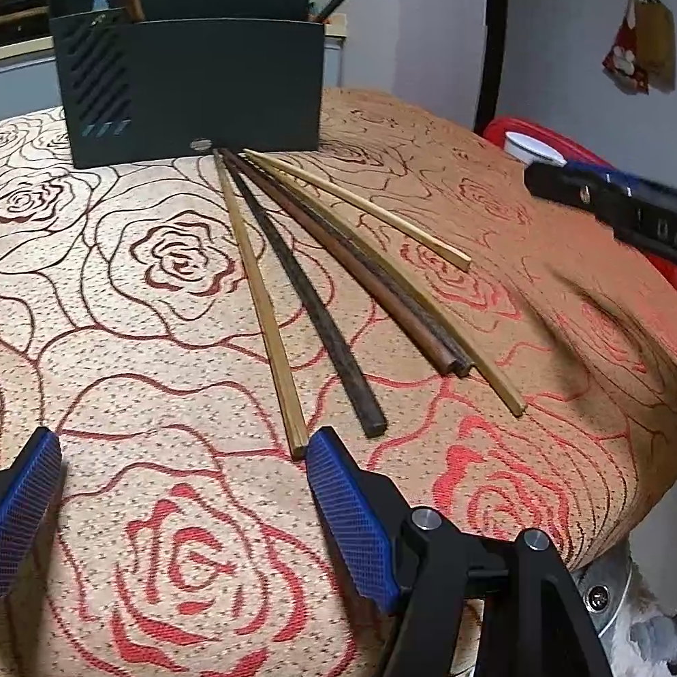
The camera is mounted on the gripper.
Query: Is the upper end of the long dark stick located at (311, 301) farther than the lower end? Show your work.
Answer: Ends: upper (231, 172); lower (380, 435)
Axis, lower to upper (right, down, forward): [-0.39, -0.68, 0.62]
Result: yes
